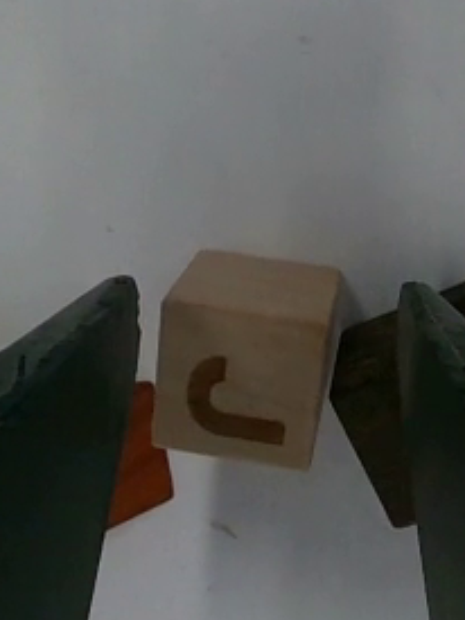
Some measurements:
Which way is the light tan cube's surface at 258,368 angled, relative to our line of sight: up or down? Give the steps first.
Normal (right, down, forward): [-0.25, 0.35, -0.90]
Result: Down.
